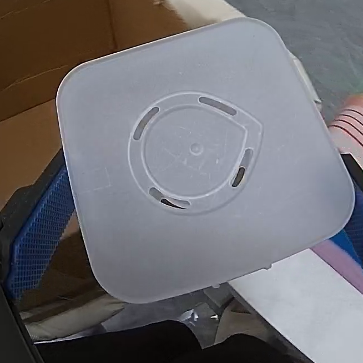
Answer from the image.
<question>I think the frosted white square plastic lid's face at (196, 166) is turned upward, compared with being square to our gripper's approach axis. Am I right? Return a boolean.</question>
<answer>true</answer>
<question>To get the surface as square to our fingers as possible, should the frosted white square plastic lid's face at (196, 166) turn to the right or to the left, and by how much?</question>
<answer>turn it 2° right</answer>
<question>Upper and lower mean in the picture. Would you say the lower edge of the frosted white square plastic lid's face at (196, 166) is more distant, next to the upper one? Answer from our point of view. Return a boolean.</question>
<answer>false</answer>
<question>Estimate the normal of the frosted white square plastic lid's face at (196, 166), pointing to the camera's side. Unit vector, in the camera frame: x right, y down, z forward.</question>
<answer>[-0.08, -0.11, -0.99]</answer>
